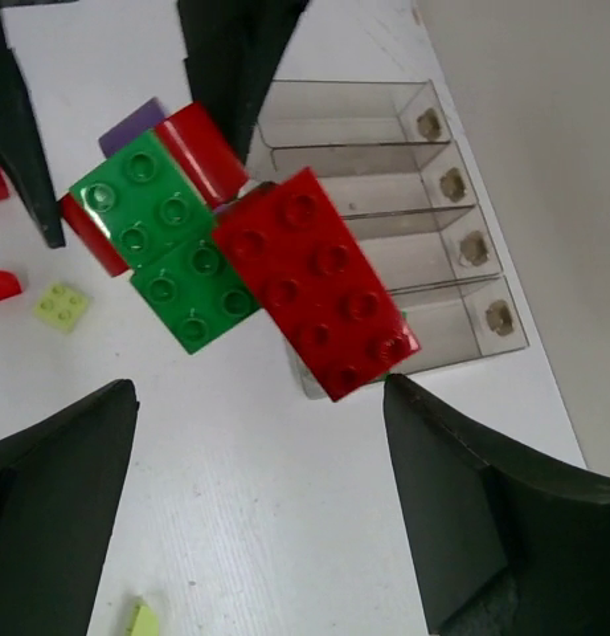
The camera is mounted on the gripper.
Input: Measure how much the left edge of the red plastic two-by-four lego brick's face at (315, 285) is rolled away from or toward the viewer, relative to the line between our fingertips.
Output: toward by 4 degrees
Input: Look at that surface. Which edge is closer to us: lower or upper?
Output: upper
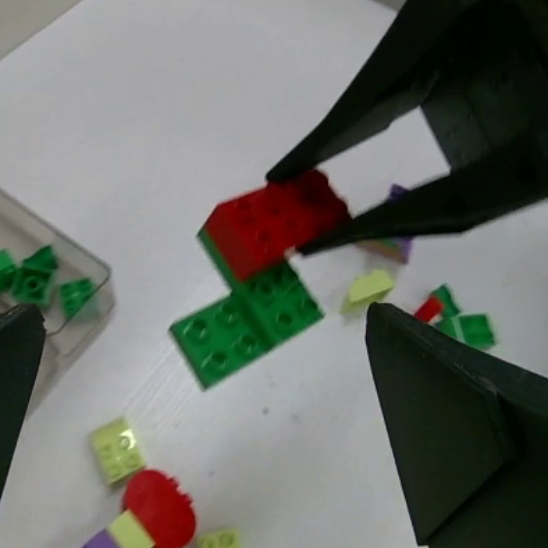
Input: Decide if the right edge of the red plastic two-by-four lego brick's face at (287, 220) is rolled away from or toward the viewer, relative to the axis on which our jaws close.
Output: away
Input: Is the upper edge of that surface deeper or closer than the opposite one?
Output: deeper
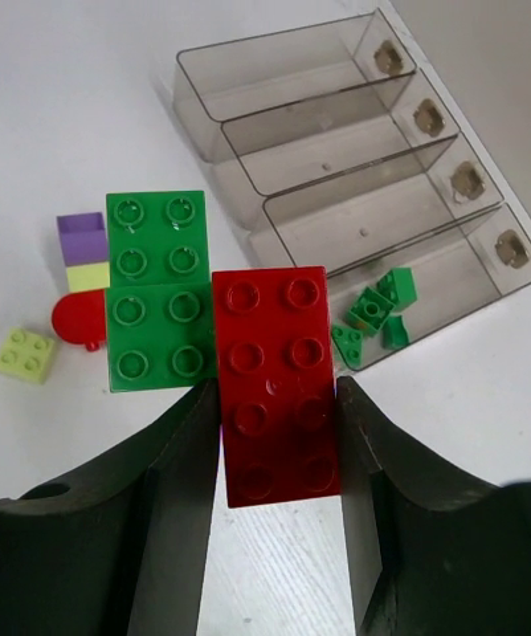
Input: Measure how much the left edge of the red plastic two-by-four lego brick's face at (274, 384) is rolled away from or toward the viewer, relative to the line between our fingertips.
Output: toward by 8 degrees
